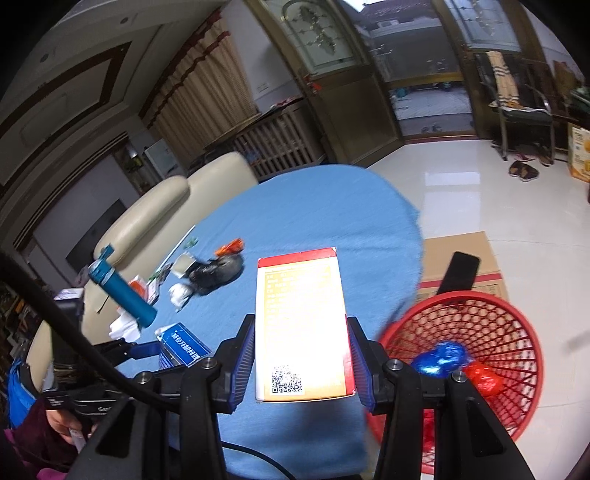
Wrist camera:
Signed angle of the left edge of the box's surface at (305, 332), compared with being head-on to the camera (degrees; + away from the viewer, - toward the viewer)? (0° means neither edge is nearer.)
5
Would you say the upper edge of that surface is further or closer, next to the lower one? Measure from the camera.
Further.
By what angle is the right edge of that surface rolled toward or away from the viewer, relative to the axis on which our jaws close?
7° toward.
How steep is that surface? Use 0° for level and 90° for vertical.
25°.
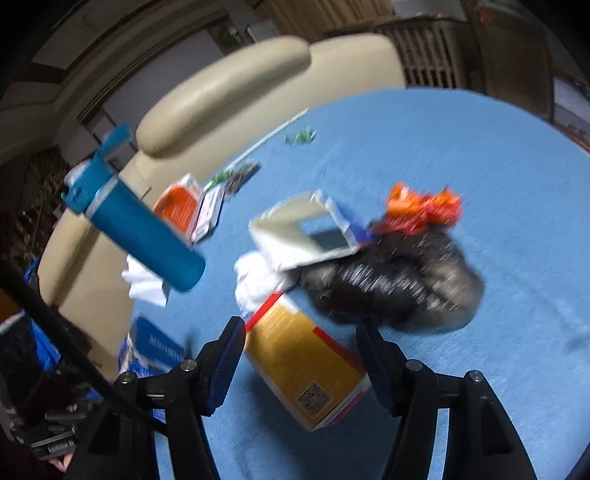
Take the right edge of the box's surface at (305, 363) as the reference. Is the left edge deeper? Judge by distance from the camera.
Yes.
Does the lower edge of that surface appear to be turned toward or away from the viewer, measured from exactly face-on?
Toward.
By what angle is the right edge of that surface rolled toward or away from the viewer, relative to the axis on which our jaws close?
23° toward.
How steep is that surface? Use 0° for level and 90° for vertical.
1°.
